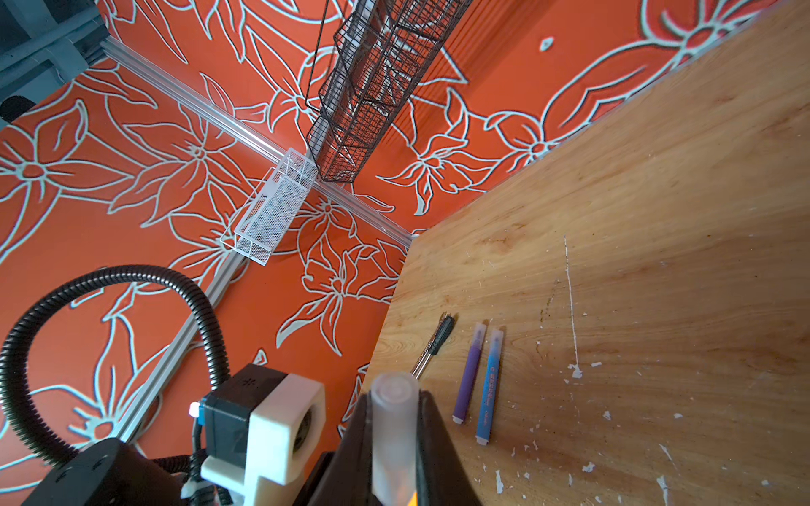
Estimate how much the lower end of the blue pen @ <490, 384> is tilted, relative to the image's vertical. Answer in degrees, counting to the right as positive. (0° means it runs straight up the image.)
-8

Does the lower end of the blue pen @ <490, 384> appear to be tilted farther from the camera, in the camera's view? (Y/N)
N

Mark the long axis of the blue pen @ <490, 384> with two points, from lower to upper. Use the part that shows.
<482, 444> and <498, 330>

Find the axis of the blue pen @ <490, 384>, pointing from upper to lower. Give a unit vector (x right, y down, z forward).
(-0.30, 0.82, -0.48)

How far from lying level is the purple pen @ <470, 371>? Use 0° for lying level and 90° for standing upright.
0°.

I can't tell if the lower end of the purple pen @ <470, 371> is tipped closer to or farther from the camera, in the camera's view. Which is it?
Closer.

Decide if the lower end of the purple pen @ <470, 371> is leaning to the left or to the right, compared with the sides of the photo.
Left.

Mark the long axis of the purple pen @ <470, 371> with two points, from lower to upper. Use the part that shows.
<457, 423> and <481, 323>

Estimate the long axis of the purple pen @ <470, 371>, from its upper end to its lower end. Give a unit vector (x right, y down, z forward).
(-0.35, 0.85, -0.40)

